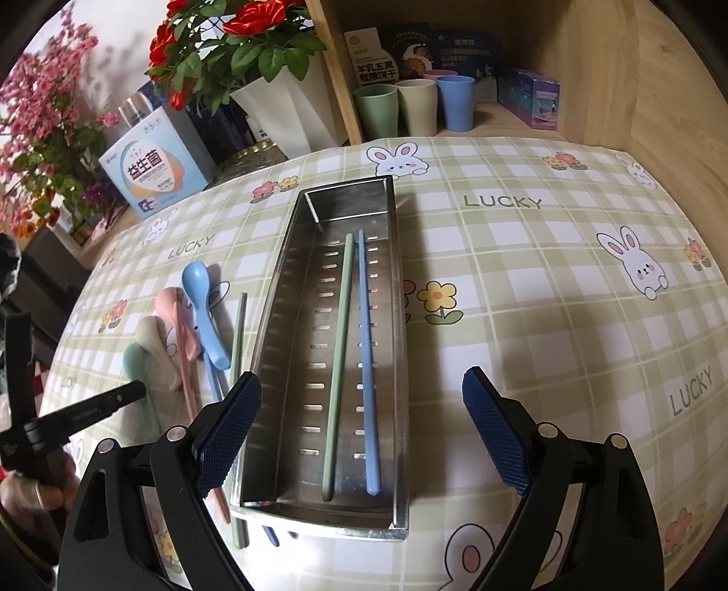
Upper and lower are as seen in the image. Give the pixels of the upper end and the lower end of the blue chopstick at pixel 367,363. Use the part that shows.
360,229 and 373,495
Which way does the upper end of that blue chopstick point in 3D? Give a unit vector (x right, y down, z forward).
x=-0.04, y=-0.80, z=0.60
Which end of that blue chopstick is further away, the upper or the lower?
Upper.
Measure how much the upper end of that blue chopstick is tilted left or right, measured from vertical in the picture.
3 degrees left.
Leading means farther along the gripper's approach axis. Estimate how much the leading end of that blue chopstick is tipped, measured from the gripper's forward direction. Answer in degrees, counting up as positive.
39
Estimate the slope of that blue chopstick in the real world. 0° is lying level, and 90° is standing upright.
0 degrees.
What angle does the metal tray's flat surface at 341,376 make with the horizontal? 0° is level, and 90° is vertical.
0 degrees.
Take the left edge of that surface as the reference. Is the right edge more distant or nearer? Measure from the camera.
Nearer.
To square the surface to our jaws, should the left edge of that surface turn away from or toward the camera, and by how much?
Turn it 13 degrees toward the camera.
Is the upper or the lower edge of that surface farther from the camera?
Upper.
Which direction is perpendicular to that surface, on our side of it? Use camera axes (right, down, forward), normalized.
x=-0.20, y=-0.58, z=-0.79
